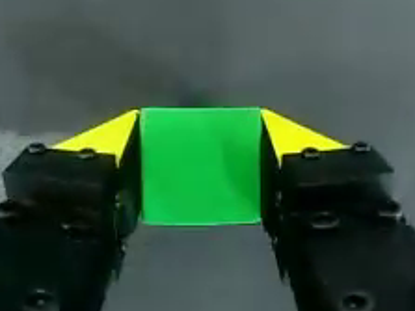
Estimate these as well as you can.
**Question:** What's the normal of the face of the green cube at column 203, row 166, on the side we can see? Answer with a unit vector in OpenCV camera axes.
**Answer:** [0.14, 0.11, -0.98]

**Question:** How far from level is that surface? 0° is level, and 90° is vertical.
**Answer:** 2 deg

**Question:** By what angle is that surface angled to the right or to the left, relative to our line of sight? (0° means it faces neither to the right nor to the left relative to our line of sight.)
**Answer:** Right by 8 deg

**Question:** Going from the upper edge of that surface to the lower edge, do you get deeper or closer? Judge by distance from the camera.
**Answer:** Deeper

